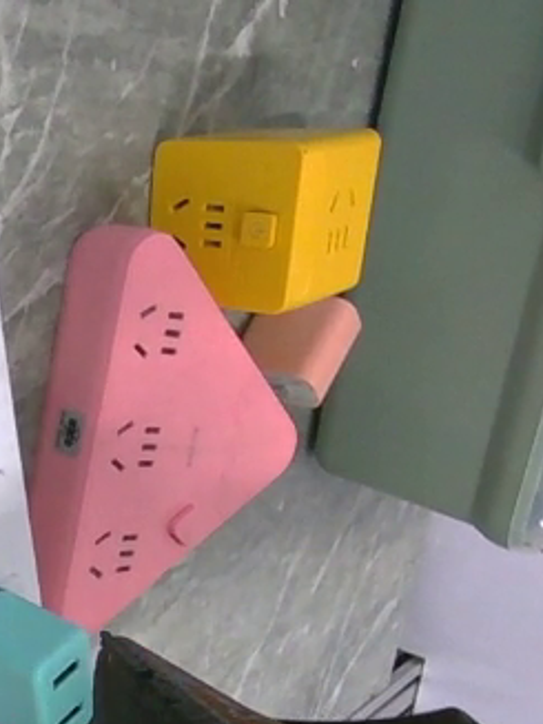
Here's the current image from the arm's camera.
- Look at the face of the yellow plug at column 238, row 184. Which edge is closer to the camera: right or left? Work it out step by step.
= Normal (right, down, forward): [-0.46, 0.18, -0.87]
Result: the right edge
